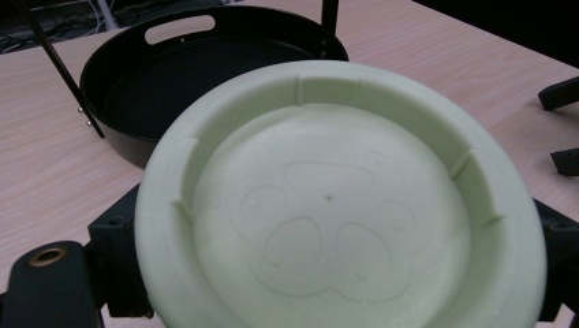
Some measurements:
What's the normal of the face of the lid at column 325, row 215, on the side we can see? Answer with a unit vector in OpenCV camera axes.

(0.02, -0.54, -0.84)

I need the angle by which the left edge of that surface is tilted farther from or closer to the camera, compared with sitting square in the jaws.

1 degree closer

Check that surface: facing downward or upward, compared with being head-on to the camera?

Up

